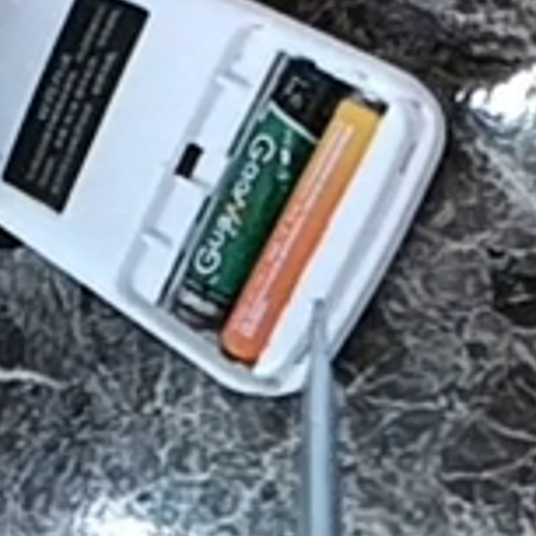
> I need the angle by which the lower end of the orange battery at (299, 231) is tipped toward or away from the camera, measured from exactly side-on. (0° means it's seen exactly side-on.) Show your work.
Ends: lower (234, 359); upper (367, 103)
Axis, upper to lower (right, down, forward): (-0.44, 0.88, 0.15)
Result: Away from the camera by 7 degrees.
